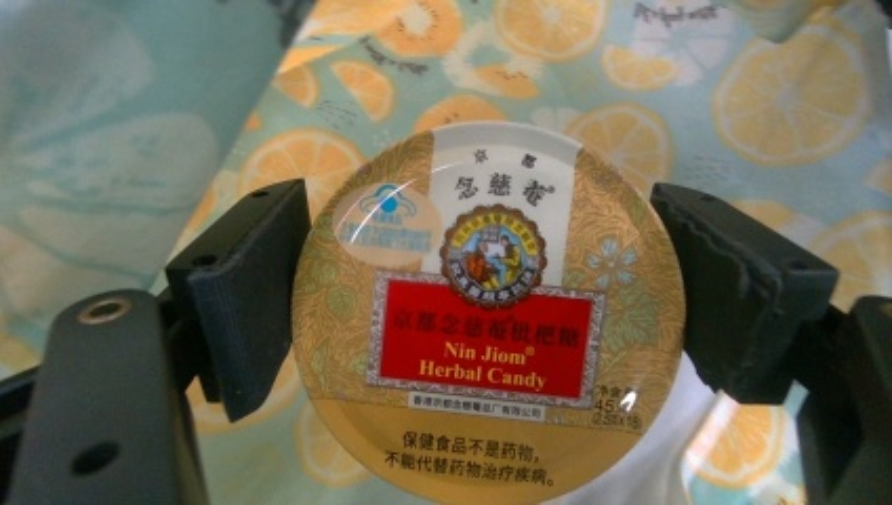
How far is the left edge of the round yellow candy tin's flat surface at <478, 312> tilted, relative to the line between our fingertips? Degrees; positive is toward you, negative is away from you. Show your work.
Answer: Normal (right, down, forward): x=-0.05, y=0.08, z=-1.00
Line between the fingertips: x=1.00, y=0.00, z=0.00
Result: -3
